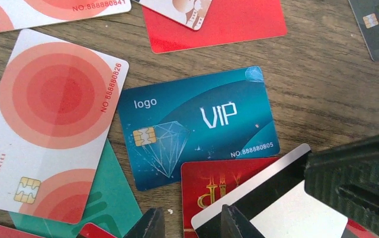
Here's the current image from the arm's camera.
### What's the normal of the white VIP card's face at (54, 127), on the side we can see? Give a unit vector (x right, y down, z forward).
(0.20, -0.16, -0.97)

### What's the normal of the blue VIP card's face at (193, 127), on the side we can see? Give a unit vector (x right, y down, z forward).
(0.19, -0.14, -0.97)

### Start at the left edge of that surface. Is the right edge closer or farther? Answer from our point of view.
farther

